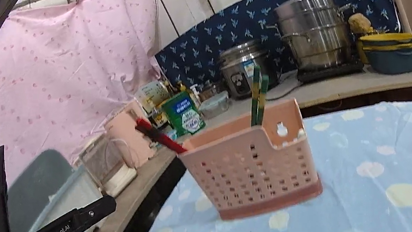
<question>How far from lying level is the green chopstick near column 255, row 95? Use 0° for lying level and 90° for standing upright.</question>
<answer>65°</answer>
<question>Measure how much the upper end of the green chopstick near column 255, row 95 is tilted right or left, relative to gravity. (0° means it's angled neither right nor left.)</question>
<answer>24° right</answer>
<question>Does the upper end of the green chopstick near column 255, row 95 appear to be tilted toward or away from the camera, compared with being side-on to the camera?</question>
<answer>Toward the camera</answer>
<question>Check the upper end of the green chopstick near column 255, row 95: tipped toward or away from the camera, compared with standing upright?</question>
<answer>Toward the camera</answer>
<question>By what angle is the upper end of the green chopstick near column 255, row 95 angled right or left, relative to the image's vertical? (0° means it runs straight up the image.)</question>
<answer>3° right</answer>
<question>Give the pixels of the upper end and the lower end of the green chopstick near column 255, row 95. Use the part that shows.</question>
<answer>column 257, row 64 and column 253, row 125</answer>
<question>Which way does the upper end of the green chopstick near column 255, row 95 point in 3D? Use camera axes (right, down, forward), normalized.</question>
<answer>[-0.09, -0.91, -0.41]</answer>
